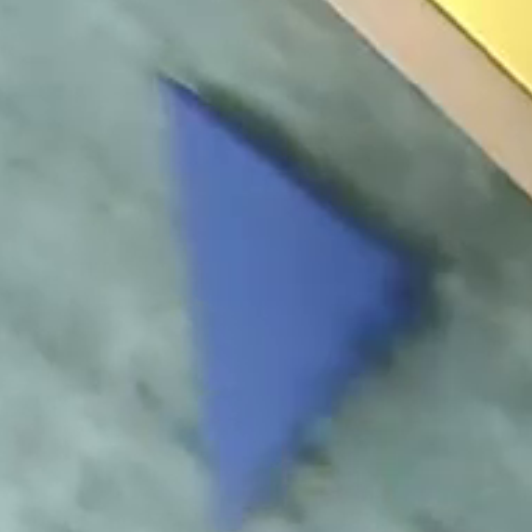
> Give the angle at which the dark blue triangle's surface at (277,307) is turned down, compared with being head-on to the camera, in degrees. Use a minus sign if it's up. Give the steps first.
Normal (right, down, forward): [-0.37, -0.04, -0.93]
Result: 0
